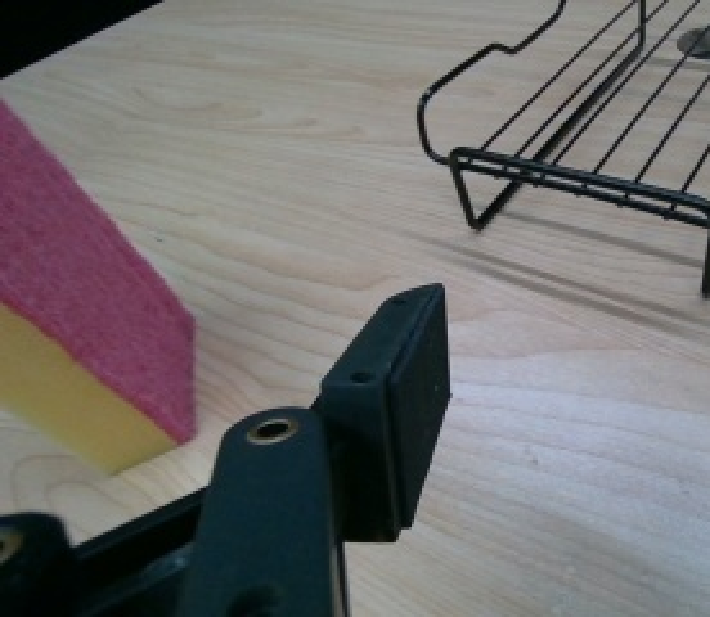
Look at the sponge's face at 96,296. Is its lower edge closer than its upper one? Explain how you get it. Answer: Normal (right, down, forward): (0.92, -0.36, -0.13)
Result: yes
